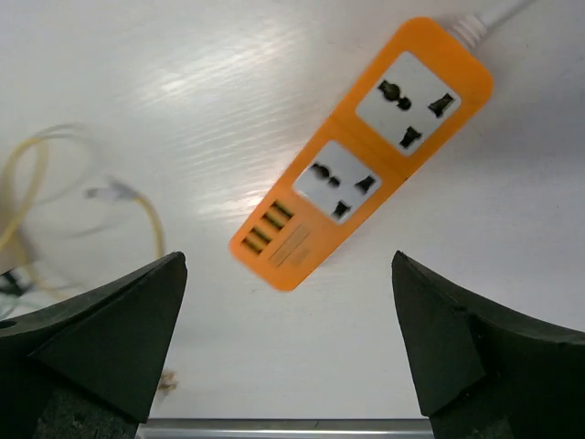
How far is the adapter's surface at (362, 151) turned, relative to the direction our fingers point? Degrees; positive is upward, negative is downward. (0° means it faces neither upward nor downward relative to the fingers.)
25
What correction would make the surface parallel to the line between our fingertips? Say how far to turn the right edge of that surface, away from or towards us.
turn it 13° away from us
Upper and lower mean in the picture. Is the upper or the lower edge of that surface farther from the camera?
the lower edge
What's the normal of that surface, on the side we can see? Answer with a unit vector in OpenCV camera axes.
[-0.25, 0.43, -0.87]
